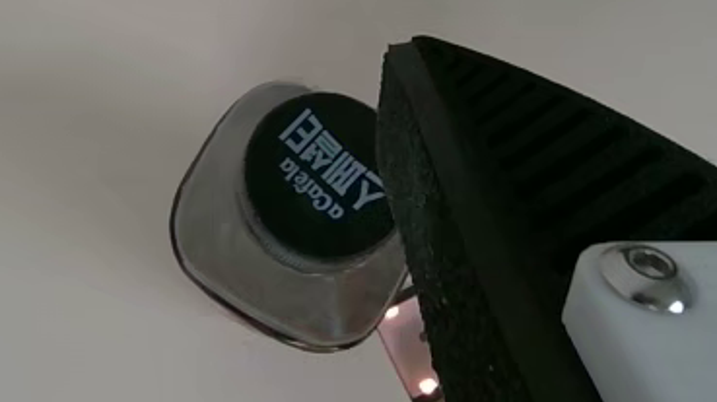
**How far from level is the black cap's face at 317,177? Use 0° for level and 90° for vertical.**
1 deg

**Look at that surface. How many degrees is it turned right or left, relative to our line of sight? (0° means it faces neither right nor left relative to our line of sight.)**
8 deg right

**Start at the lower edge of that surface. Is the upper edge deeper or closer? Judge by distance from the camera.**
Deeper

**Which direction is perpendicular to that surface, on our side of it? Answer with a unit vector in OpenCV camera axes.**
x=0.19, y=-0.13, z=-0.97

